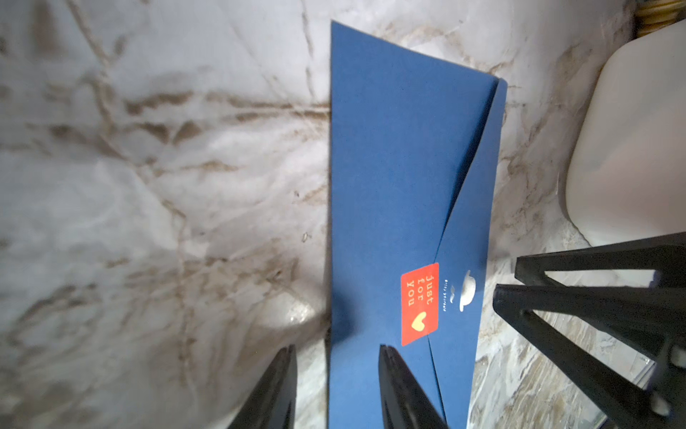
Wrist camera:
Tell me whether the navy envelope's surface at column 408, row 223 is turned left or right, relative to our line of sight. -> Right.
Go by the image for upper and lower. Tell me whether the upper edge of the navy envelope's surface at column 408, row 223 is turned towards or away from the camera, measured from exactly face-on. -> Towards the camera.
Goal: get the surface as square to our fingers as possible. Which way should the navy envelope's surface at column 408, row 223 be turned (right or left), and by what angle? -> Turn it 28 degrees left.
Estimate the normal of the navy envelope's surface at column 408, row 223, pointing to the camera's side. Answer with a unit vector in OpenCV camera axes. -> x=0.46, y=0.11, z=-0.88
